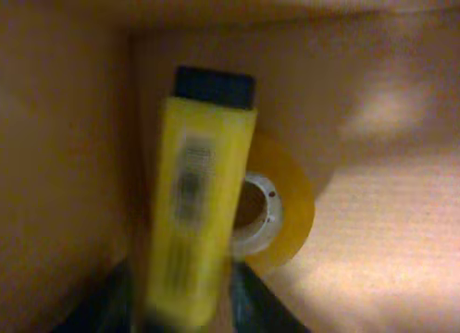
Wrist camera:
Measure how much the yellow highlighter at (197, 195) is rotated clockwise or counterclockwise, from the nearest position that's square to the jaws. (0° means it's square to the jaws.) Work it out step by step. Ends: upper (214, 70); lower (179, 329)
Axis, lower to upper (right, down, forward): (0.15, -0.97, -0.21)
Fingers: (-0.13, -0.42, 0.90)
Result: 7 deg clockwise
